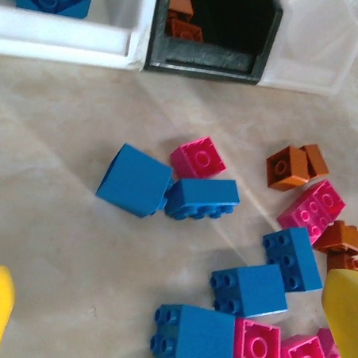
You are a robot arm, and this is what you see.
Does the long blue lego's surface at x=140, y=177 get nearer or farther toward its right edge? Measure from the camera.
Farther
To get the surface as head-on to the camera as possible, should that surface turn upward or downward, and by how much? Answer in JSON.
{"turn": "down", "degrees": 20}
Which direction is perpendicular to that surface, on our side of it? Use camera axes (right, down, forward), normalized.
[0.43, -0.32, -0.84]
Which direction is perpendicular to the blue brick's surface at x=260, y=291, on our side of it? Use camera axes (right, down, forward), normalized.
[0.44, -0.34, -0.83]
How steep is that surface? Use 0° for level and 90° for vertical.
1 degree
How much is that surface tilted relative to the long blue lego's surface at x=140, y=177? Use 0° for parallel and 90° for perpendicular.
1 degree
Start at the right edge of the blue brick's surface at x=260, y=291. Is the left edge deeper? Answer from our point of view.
No
